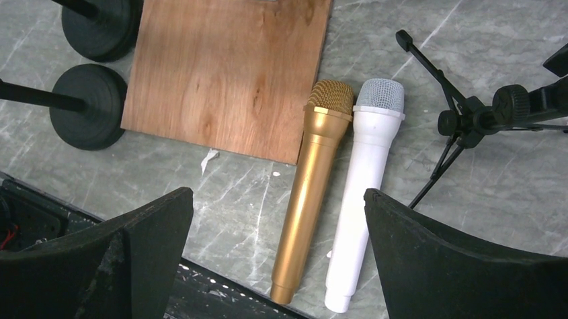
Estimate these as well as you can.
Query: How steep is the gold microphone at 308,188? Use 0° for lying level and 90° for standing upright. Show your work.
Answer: Ends: upper 334,80; lower 280,304
Axis, lower to upper (right, down, forward): x=0.22, y=-0.97, z=-0.14
Up: x=-0.20, y=0.00, z=-0.98
Result: 6 degrees.
